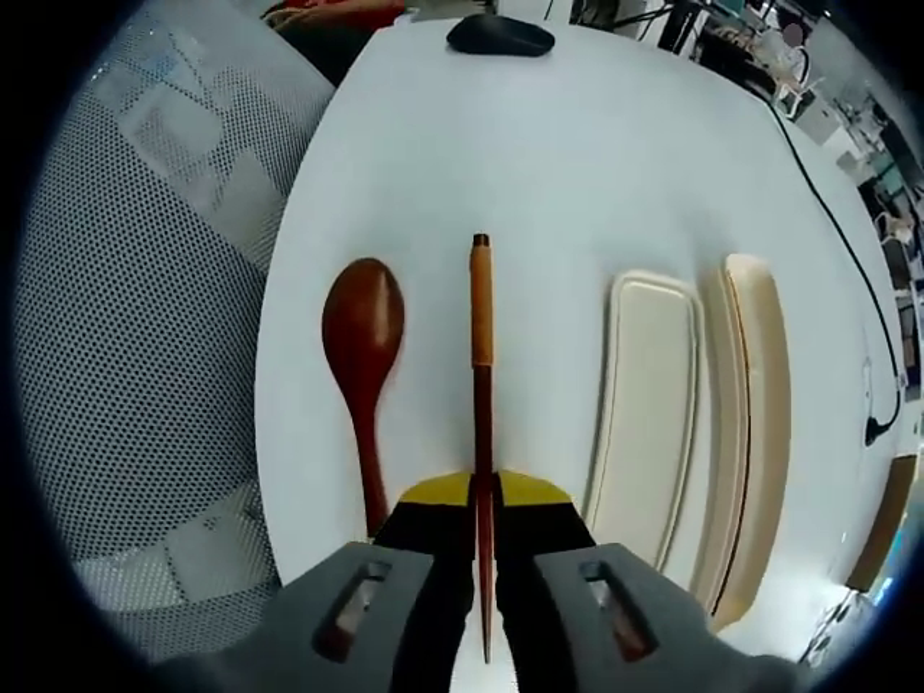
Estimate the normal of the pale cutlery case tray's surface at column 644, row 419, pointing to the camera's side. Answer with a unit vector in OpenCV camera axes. x=-0.06, y=-0.18, z=-0.98
